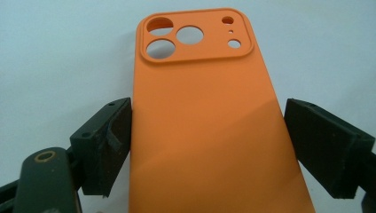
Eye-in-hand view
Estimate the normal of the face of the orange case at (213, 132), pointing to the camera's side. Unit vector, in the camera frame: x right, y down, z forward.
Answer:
[0.00, -0.40, -0.91]
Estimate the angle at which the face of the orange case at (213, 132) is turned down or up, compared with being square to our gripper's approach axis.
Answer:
41 degrees up.
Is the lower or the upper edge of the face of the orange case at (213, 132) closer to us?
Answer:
The lower edge.
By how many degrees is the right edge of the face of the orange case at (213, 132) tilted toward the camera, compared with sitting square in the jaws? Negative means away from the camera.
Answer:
0
